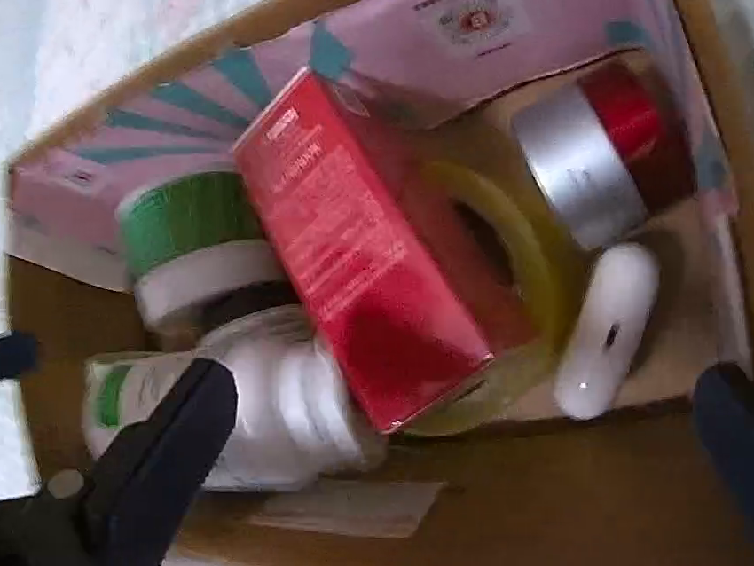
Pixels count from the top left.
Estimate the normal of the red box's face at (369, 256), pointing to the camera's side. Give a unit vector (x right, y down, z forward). [-0.47, 0.00, -0.88]
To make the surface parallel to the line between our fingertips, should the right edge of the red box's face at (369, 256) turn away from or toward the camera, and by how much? Turn it away from the camera by 19°
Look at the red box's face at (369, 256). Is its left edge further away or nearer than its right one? Further away
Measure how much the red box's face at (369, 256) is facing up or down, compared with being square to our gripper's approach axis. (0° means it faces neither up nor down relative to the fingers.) Up by 22°
